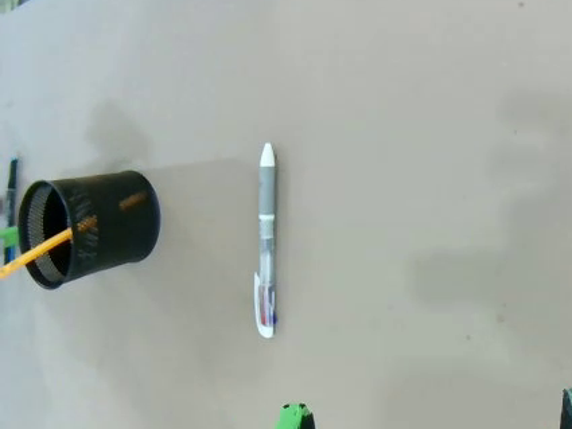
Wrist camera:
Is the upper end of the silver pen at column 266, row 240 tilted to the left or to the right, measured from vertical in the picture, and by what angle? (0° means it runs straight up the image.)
Right by 2 deg
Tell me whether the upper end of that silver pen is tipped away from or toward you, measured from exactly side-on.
Toward
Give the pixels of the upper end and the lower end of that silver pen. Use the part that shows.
column 271, row 143 and column 265, row 338
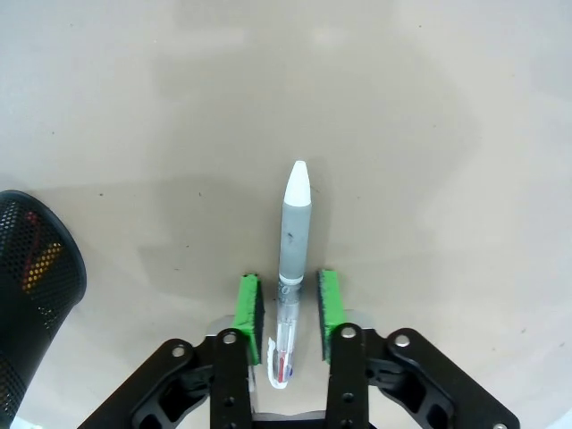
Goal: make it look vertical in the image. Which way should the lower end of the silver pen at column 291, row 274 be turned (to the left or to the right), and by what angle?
Turn it right by 5 deg
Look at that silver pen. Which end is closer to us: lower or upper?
Upper
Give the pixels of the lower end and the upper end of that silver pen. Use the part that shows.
column 280, row 387 and column 301, row 161
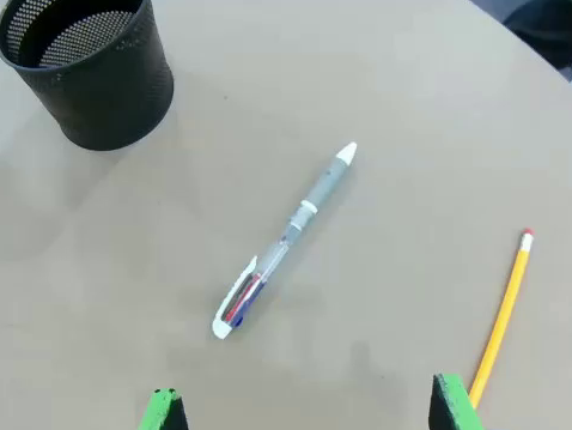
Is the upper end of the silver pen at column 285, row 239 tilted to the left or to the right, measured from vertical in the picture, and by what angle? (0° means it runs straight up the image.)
Right by 37 deg
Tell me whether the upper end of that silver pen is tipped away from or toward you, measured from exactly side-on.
Away
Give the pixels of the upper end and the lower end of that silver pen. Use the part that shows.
column 357, row 145 and column 214, row 334
